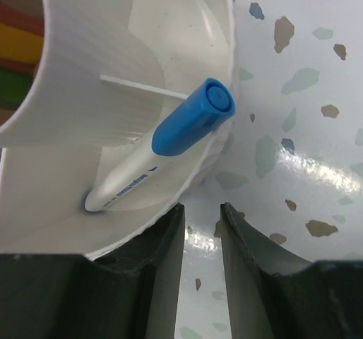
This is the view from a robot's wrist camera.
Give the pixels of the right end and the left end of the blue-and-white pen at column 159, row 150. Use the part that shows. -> column 229, row 91 and column 88, row 211
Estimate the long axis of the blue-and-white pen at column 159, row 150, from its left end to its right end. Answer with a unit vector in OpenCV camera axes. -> [0.54, -0.36, -0.77]
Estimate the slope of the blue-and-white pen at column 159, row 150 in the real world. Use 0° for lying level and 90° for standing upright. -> 35°
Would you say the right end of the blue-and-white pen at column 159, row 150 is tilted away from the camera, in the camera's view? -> Nope
